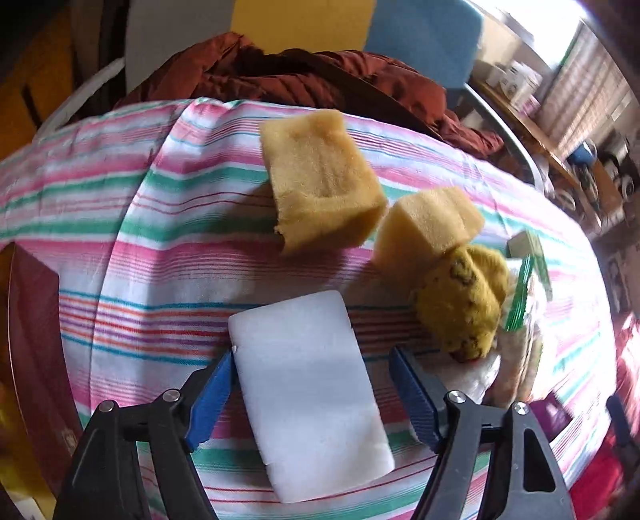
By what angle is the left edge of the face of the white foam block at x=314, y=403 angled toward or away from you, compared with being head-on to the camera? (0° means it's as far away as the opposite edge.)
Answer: Toward by 5°.
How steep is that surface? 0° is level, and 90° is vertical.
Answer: 8°.
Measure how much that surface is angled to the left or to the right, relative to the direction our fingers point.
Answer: Right by 5°.
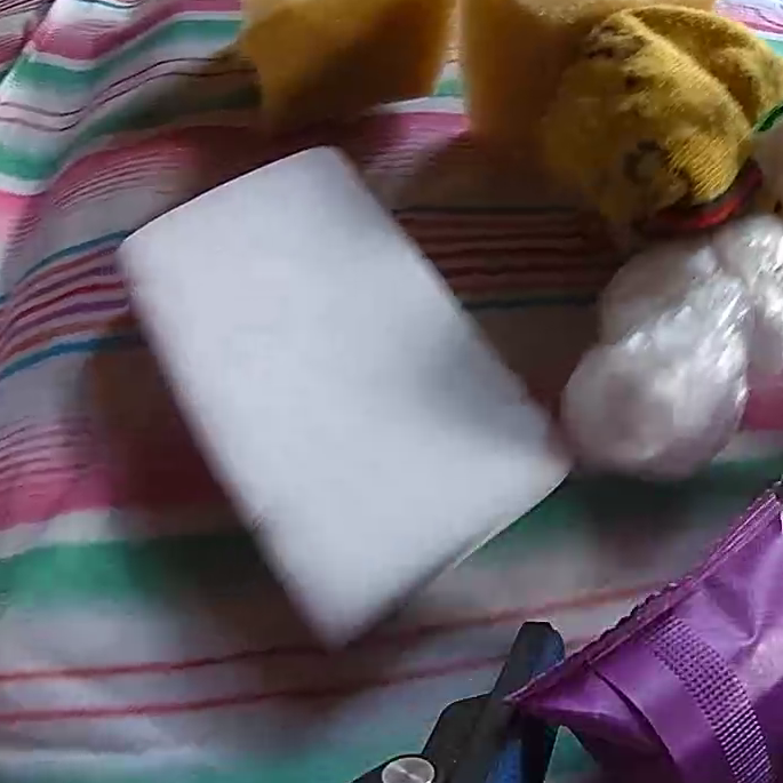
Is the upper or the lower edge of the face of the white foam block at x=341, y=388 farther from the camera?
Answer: Upper.
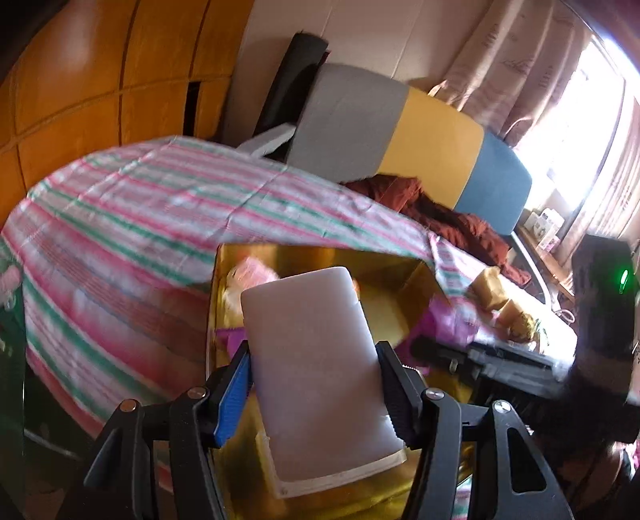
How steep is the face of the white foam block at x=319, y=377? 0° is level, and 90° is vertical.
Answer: 24°.
